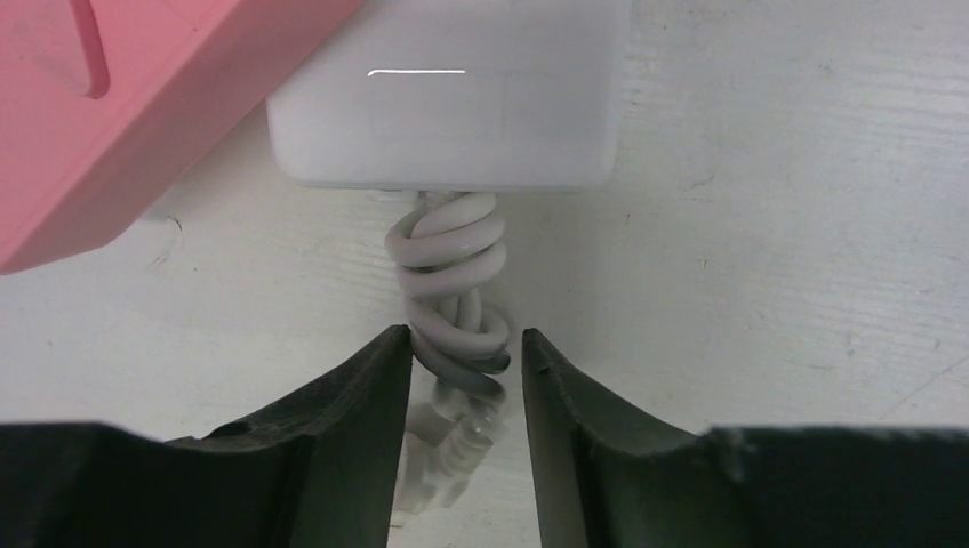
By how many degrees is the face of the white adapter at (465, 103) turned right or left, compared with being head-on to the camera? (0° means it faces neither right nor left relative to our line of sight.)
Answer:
4° left.
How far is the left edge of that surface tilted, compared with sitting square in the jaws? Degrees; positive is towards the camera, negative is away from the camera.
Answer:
-2
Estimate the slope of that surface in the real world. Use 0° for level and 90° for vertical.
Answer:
2°.
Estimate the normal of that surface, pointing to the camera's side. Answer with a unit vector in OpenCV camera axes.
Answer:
(-0.04, 0.38, -0.92)
